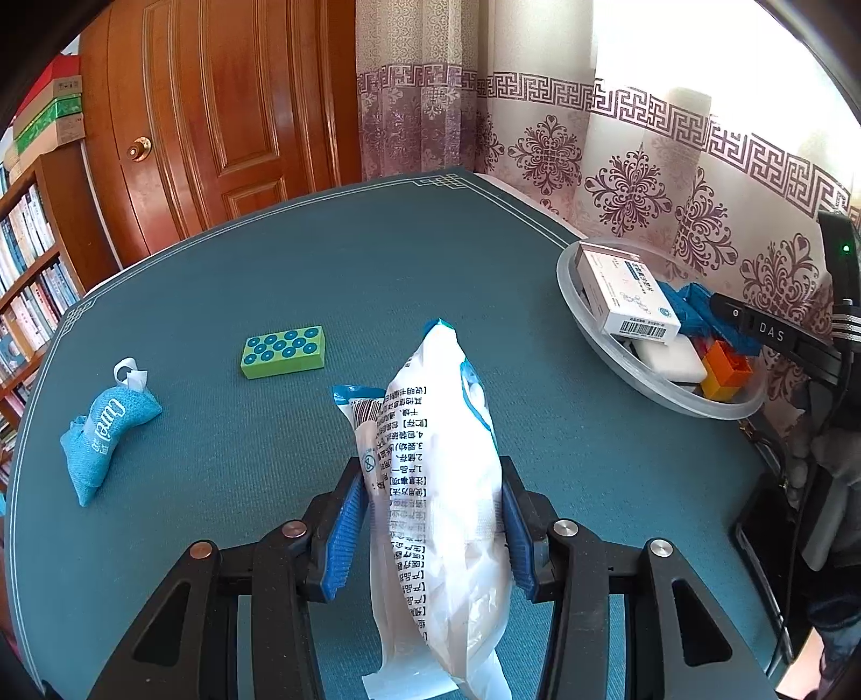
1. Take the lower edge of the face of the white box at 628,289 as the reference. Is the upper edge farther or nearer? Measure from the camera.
farther
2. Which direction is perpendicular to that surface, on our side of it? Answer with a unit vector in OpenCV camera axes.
[0.00, -0.70, -0.72]
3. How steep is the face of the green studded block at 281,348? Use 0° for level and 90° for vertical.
0°
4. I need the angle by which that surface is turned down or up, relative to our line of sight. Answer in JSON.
{"direction": "up", "degrees": 46}
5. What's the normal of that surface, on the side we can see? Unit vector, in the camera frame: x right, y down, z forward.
[0.01, -0.68, -0.73]
